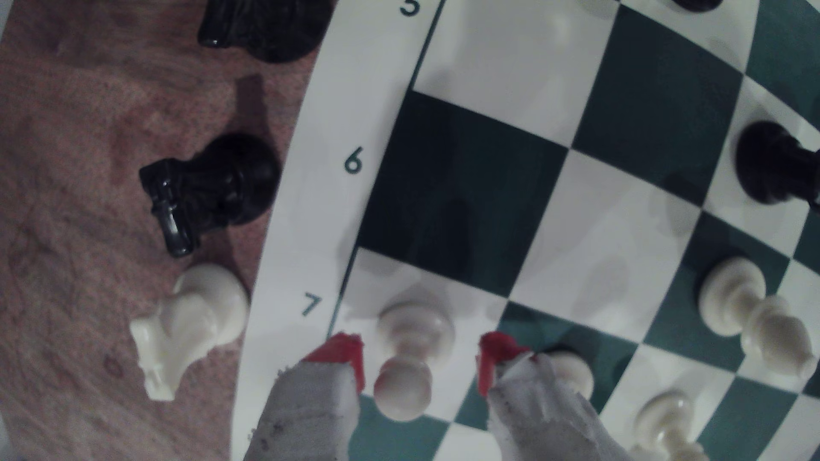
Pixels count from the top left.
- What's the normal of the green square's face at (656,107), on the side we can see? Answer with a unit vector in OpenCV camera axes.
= x=-0.09, y=0.26, z=-0.96
